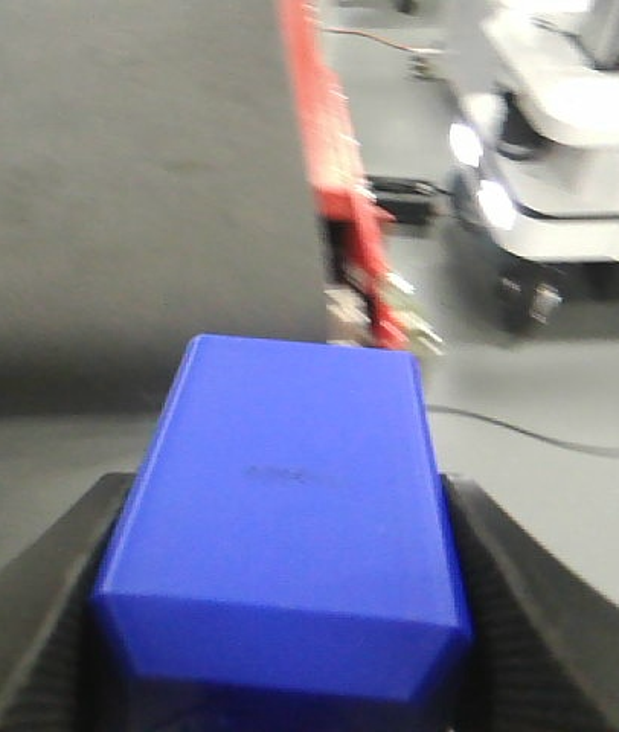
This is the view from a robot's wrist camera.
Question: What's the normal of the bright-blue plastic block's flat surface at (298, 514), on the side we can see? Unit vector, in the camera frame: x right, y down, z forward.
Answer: (0.04, -0.88, -0.48)

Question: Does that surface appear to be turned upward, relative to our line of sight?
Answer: Yes.

